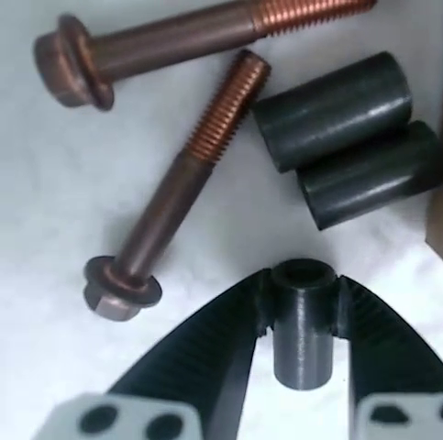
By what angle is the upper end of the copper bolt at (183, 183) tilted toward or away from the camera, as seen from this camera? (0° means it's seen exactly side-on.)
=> 14° toward the camera
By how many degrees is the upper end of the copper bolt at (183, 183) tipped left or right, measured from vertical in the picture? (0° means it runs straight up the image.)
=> 31° right
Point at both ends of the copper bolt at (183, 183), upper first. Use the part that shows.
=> (259, 56) and (102, 316)
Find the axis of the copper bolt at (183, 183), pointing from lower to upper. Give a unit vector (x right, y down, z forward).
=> x=0.51, y=-0.83, z=-0.25
